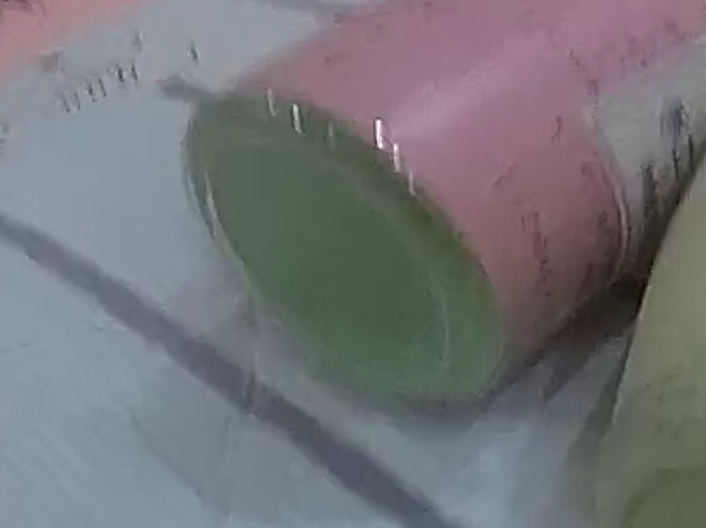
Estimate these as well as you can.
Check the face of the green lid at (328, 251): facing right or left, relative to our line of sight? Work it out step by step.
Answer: Normal (right, down, forward): [-0.66, 0.53, -0.54]
Result: Left.
